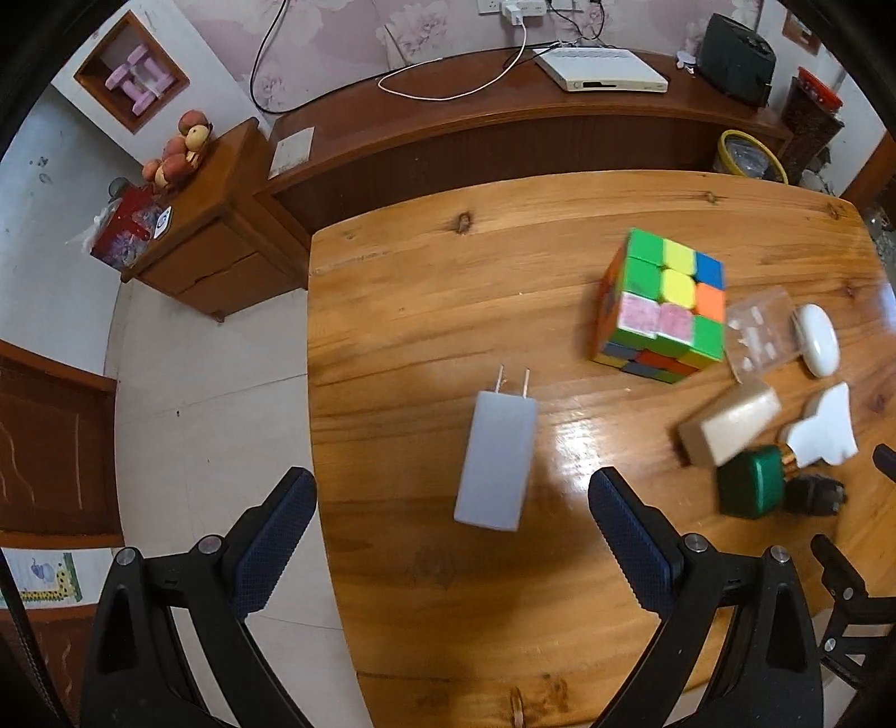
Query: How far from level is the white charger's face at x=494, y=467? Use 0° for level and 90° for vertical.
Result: 1 degree.
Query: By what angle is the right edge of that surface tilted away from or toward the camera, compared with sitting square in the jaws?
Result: Toward the camera by 10 degrees.
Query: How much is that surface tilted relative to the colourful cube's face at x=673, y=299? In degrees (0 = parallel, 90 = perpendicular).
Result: 1 degree.
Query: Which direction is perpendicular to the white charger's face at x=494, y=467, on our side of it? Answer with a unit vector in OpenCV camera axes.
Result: x=-0.16, y=-0.26, z=-0.95
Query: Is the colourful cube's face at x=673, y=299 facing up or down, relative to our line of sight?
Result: Up.
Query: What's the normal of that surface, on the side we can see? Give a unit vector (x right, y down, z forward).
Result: x=-0.16, y=-0.25, z=-0.96
